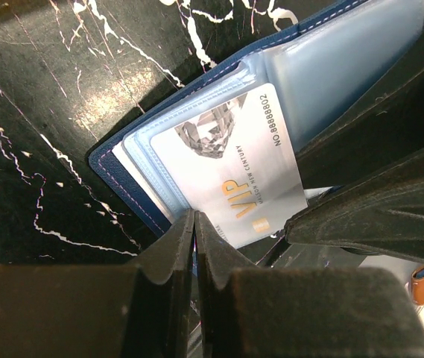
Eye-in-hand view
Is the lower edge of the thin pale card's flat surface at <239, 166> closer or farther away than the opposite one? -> farther away
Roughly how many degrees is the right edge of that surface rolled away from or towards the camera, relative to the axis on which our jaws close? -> away by 8 deg
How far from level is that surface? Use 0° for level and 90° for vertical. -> 27 deg
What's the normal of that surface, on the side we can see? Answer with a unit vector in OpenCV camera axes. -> (0.18, 0.55, -0.82)
